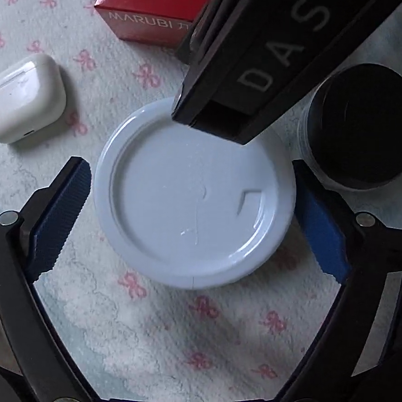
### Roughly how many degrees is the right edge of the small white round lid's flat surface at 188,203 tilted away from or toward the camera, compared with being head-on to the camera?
6° toward the camera

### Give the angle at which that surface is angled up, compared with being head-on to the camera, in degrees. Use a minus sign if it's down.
-8

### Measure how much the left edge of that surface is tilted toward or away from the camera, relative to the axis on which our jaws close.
7° away from the camera

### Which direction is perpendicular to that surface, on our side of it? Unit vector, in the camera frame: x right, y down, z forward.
[-0.07, 0.12, -0.99]

